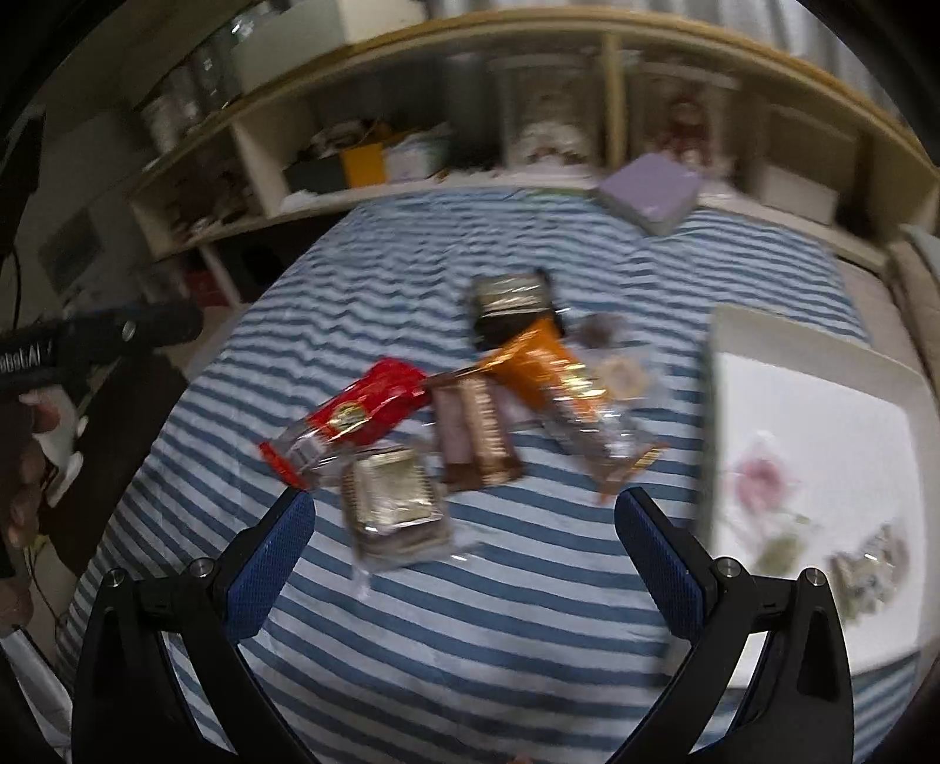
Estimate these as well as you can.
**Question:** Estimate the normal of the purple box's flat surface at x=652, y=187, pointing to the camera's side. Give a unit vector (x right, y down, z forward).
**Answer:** (-0.27, -0.37, -0.89)

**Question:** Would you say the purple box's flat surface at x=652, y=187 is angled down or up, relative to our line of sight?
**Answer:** Up

